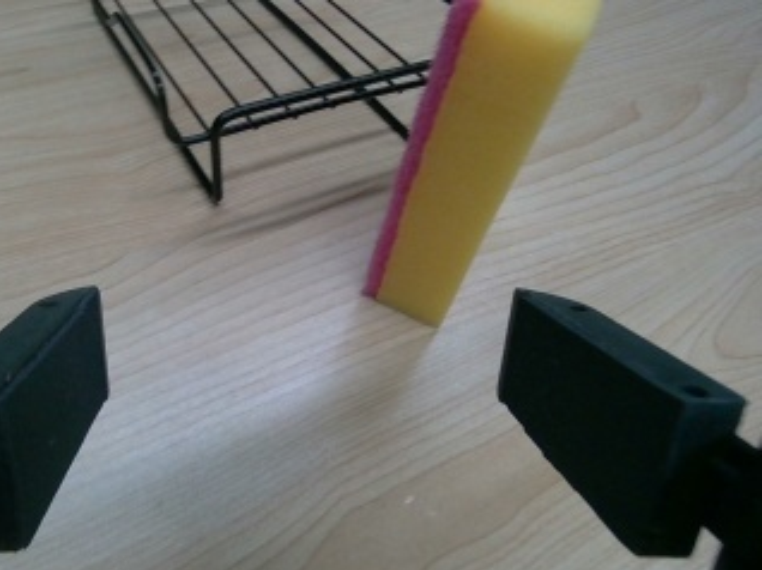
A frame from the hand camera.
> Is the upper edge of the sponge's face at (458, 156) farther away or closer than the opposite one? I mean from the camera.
closer
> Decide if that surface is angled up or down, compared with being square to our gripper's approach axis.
down
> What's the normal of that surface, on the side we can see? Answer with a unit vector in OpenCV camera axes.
x=-0.34, y=0.69, z=-0.64
